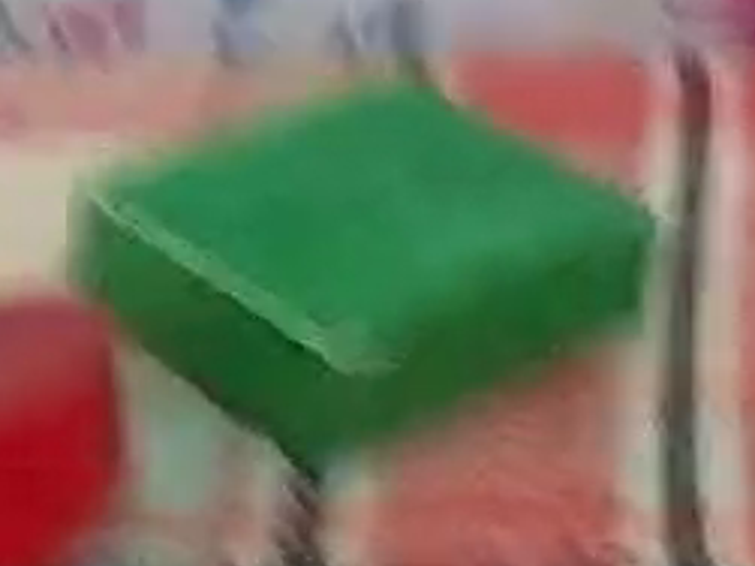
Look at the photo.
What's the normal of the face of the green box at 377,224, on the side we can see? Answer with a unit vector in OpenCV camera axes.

(0.02, -0.86, -0.51)

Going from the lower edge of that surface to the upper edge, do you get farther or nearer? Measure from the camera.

farther

